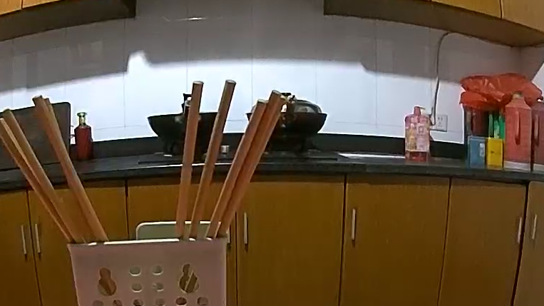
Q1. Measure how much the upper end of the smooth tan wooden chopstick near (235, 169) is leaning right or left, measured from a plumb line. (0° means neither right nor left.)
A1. 21 degrees right

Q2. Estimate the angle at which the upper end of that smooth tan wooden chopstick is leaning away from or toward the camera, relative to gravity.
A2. 17 degrees toward

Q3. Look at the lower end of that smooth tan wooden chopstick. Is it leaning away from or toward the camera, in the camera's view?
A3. Away

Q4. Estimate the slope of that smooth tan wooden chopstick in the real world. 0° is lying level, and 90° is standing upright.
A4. 64 degrees

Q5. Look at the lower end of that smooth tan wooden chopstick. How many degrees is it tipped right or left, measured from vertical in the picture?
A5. 22 degrees left

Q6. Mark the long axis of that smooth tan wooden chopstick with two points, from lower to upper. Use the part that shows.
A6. (209, 238) and (263, 100)

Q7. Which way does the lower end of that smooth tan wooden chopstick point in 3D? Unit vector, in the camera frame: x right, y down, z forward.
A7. (-0.37, 0.88, 0.29)

